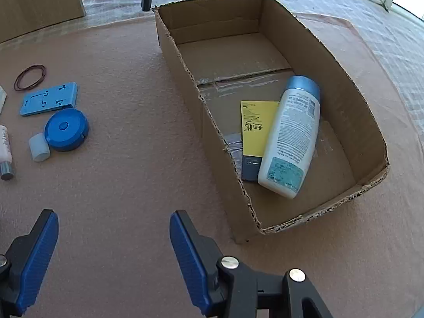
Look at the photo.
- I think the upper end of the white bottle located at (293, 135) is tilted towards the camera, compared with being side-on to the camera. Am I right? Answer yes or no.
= No
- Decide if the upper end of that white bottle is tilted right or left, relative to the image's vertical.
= Right
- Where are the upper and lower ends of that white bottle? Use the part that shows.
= (304, 76) and (276, 193)
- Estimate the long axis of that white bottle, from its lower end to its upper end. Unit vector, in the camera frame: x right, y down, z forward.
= [0.42, -0.78, 0.47]
